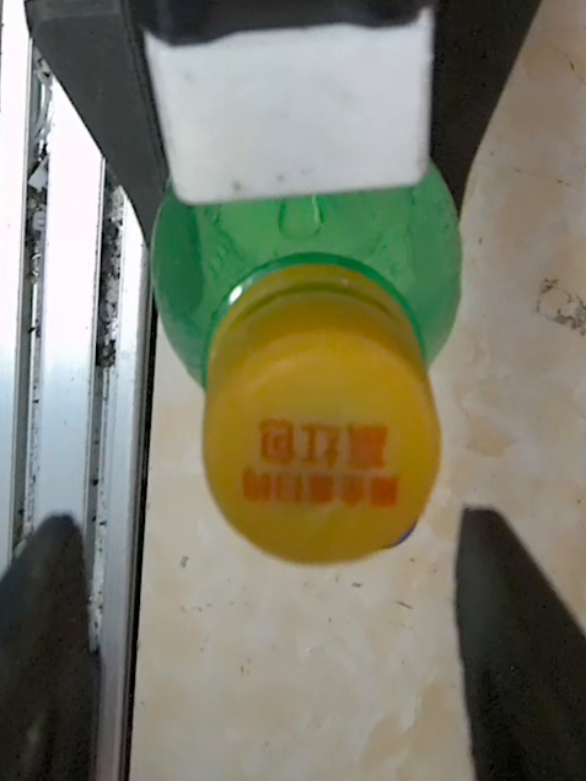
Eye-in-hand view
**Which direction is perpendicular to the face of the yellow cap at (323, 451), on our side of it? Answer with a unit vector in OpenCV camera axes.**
x=-0.03, y=0.52, z=-0.85

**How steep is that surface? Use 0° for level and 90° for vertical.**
7°

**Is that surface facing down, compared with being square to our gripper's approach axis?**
nope

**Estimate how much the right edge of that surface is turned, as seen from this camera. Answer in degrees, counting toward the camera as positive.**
0

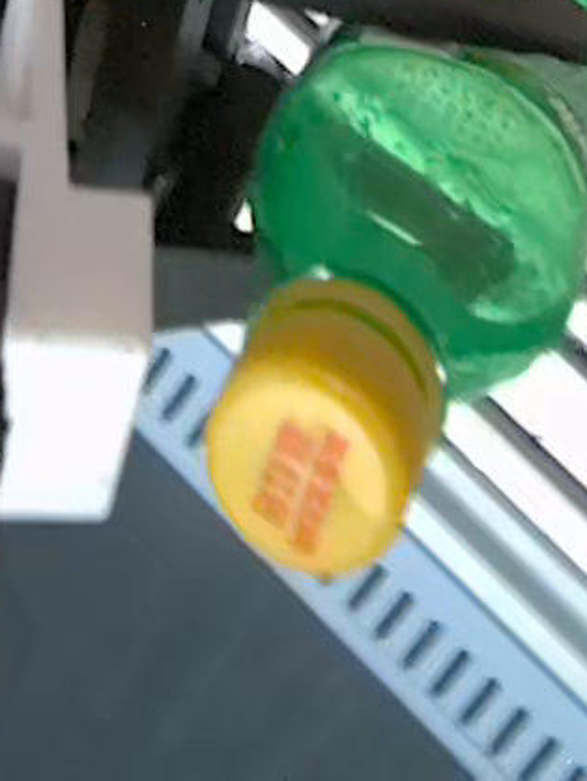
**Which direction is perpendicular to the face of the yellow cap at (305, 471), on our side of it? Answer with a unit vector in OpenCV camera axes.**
x=-0.34, y=0.54, z=-0.77

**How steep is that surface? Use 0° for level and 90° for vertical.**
7°

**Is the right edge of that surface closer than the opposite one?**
yep

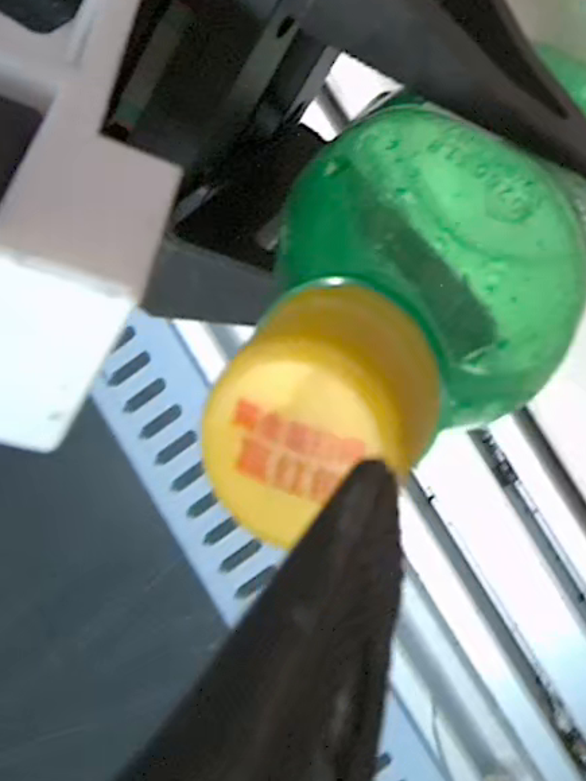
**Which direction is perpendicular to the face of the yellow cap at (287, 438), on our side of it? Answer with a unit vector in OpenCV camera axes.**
x=-0.29, y=0.44, z=-0.85

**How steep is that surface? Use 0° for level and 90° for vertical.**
8°

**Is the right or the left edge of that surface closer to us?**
right

